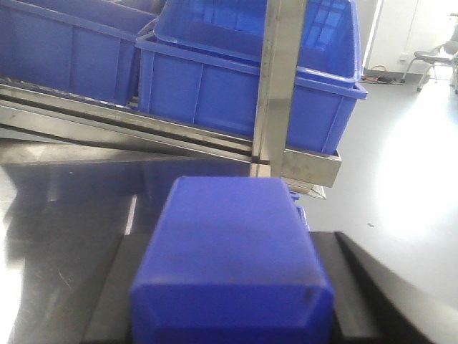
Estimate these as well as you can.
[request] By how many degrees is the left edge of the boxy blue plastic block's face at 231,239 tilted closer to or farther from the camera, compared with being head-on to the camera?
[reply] 2 degrees farther from the camera
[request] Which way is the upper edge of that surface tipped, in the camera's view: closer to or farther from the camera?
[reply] farther from the camera
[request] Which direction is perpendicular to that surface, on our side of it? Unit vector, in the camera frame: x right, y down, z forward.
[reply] (-0.02, -0.92, -0.40)
